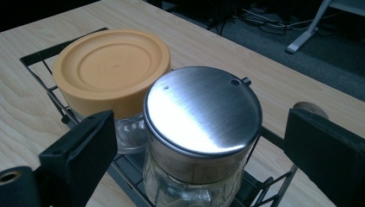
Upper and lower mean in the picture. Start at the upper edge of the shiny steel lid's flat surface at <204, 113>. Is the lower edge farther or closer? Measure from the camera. closer
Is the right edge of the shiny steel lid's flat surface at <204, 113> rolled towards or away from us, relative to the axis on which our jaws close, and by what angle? 2 degrees away
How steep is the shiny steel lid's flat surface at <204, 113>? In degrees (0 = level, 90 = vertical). 0 degrees
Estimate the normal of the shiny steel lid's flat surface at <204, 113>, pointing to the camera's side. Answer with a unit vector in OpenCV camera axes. (0.04, -0.64, -0.77)
